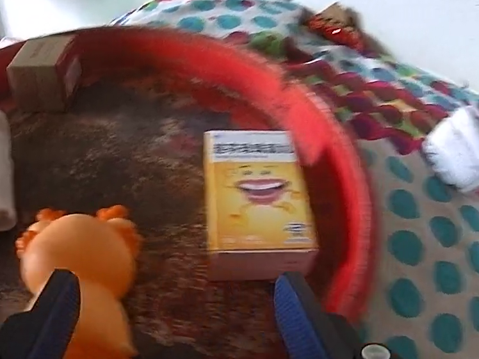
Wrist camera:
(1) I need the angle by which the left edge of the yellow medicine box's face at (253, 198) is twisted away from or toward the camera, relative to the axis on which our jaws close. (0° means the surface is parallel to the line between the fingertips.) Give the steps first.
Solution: Normal (right, down, forward): x=0.09, y=-0.67, z=-0.74
Line between the fingertips: x=0.99, y=0.00, z=0.17
Result: 2° away from the camera
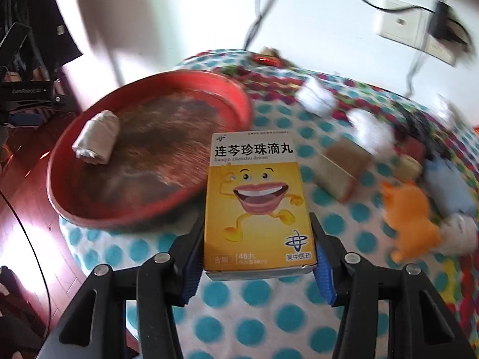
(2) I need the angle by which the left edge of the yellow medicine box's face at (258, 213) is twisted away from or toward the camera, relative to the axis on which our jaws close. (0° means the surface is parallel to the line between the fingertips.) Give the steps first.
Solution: Normal (right, down, forward): x=-0.06, y=-0.53, z=-0.85
Line between the fingertips: x=1.00, y=0.01, z=-0.08
Result: 0°
